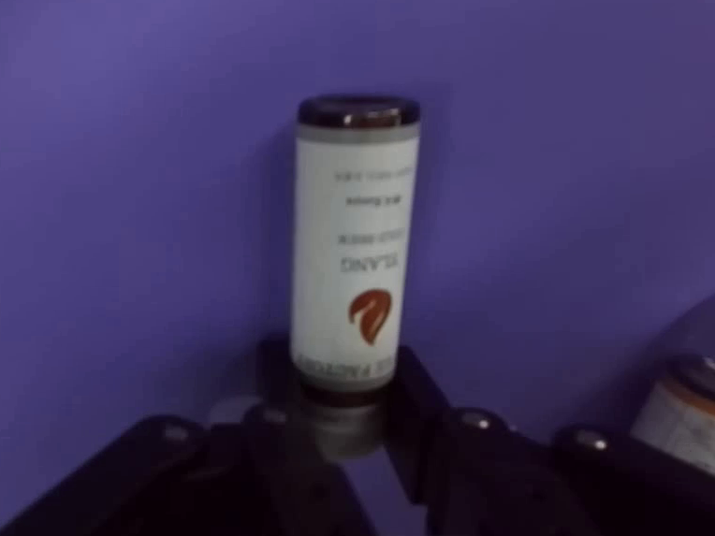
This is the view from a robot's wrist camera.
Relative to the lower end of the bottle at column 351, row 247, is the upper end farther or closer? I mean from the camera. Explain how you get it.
Ends: upper column 359, row 95; lower column 343, row 393
Axis, lower to upper (right, down, forward): (0.05, -0.95, -0.31)
Result: closer

